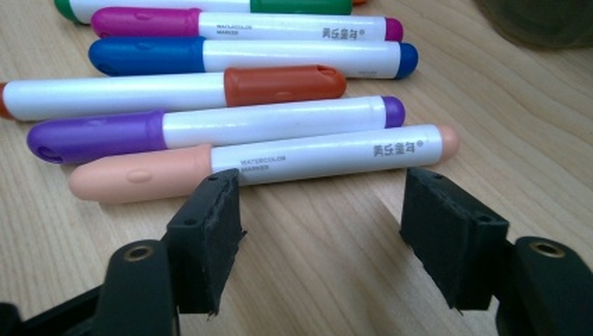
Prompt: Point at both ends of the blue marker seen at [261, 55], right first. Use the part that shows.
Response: [417, 59] and [87, 53]

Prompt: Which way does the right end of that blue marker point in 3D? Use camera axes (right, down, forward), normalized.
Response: x=1.00, y=0.00, z=0.06

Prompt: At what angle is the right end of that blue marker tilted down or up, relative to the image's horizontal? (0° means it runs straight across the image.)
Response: down by 1 degree

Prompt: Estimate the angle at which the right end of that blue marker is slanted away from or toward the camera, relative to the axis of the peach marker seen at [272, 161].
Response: toward by 3 degrees

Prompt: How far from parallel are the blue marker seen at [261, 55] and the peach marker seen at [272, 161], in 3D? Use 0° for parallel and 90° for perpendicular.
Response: 7 degrees

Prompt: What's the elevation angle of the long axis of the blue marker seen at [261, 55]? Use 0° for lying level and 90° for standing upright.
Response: 1 degree

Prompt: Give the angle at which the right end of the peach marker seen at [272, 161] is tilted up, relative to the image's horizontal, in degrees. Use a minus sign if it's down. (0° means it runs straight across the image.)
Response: 7

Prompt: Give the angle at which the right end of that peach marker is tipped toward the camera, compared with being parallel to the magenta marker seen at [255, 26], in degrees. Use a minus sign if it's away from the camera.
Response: -1

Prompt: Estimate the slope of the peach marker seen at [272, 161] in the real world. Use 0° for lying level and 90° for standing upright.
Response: 1 degree

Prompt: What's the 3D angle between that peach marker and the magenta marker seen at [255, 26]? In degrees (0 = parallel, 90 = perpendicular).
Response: 6 degrees

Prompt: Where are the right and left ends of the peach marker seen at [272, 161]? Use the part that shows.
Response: [459, 140] and [69, 184]

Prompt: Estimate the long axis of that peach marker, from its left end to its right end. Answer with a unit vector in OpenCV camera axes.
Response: x=0.99, y=-0.12, z=0.07

